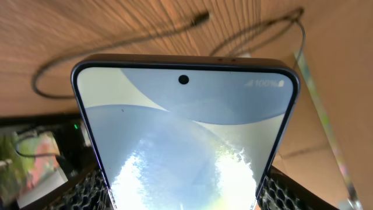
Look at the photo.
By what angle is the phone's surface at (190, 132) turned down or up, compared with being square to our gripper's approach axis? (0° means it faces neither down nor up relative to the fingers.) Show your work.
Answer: Normal (right, down, forward): [-0.03, 0.50, -0.86]
Fingers: [0.01, -0.44, 0.90]
Result: down by 4 degrees
